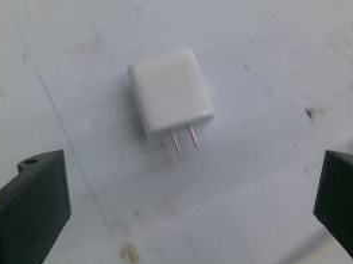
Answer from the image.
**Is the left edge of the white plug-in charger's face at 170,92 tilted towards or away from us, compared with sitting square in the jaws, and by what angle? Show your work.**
Normal (right, down, forward): x=0.02, y=-0.20, z=-0.98
Line between the fingertips: x=1.00, y=0.00, z=0.04
Result: 1° away

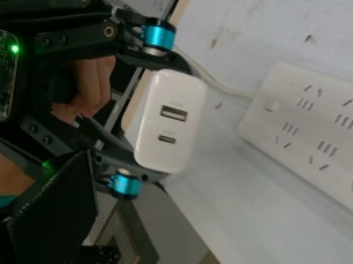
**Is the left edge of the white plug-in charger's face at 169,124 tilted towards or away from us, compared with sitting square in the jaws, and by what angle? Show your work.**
Normal (right, down, forward): x=0.02, y=0.16, z=-0.99
Line between the fingertips: x=1.00, y=0.00, z=-0.06
Result: 4° towards

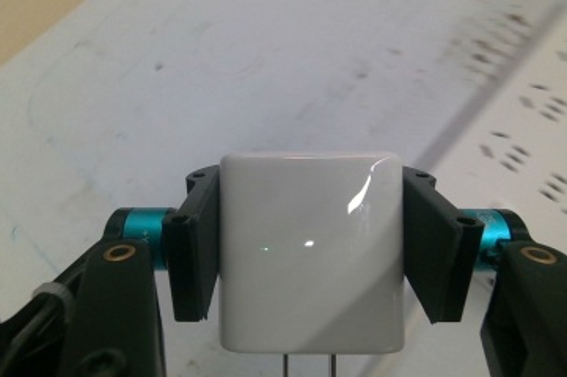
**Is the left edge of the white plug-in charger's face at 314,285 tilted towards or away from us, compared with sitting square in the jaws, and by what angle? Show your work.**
Normal (right, down, forward): x=-0.02, y=0.00, z=-1.00
Line between the fingertips: x=1.00, y=0.00, z=0.02
Result: 2° away

